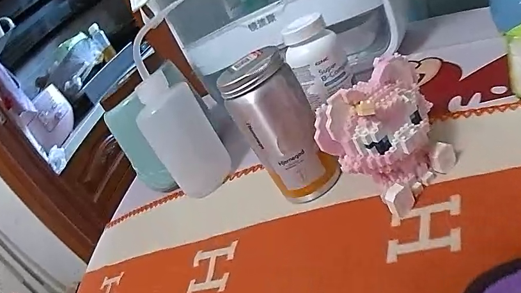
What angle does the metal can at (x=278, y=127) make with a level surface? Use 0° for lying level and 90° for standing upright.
85°
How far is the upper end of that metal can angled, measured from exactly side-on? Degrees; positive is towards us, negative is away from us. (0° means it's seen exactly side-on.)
22
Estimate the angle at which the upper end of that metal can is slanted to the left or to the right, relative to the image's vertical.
28° left
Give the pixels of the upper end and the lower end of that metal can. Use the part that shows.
(x=243, y=57) and (x=316, y=198)
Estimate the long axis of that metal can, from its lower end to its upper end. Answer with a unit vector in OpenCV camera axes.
x=-0.48, y=-0.79, z=-0.38
